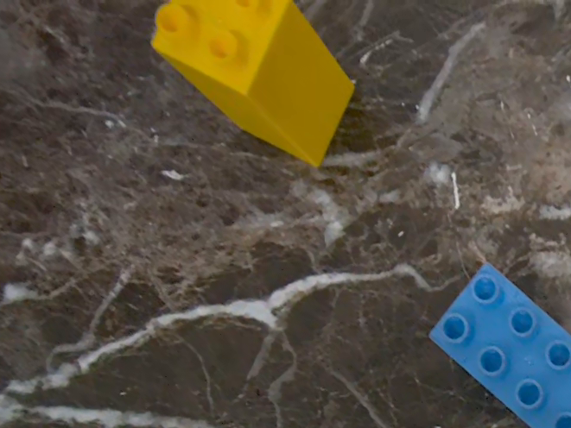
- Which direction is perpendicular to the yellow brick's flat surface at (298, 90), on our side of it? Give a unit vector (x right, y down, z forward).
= [0.72, 0.31, -0.63]
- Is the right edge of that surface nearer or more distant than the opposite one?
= More distant.
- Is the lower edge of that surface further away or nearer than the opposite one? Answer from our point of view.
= Further away.
